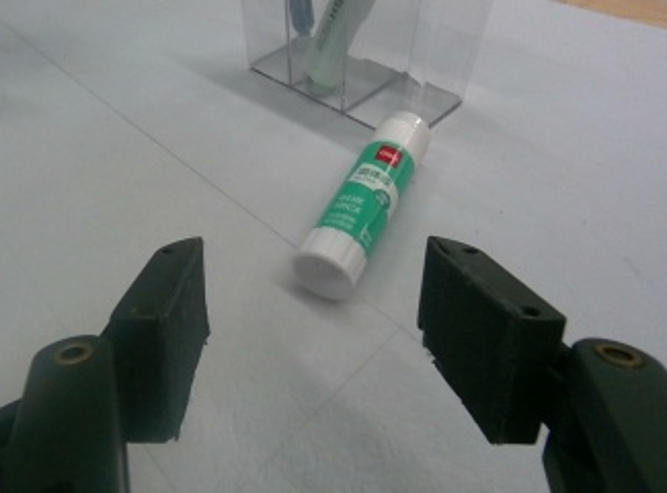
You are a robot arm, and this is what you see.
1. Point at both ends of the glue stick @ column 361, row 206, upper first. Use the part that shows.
column 413, row 114 and column 313, row 292
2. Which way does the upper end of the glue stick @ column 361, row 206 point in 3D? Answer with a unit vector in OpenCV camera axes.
[0.40, -0.71, 0.58]
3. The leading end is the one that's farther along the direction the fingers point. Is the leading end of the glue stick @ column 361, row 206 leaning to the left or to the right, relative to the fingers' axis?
To the right
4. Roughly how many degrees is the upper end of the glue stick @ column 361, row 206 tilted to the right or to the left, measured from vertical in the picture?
To the right by 29°
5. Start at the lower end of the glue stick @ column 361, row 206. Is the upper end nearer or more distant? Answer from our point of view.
More distant
